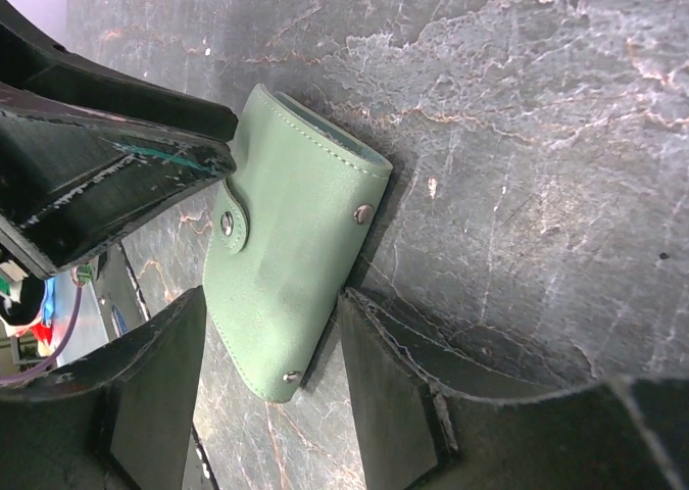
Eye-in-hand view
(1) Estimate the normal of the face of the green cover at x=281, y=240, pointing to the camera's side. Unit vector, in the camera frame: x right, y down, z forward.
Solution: x=-0.69, y=0.06, z=-0.72
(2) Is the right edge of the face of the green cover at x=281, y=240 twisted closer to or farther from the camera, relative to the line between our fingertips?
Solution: closer to the camera
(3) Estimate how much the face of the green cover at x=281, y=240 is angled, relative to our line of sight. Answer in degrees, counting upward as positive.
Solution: -5
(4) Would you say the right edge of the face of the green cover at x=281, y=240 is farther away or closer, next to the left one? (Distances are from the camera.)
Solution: closer
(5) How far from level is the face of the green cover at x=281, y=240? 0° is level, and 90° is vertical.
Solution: 4 degrees
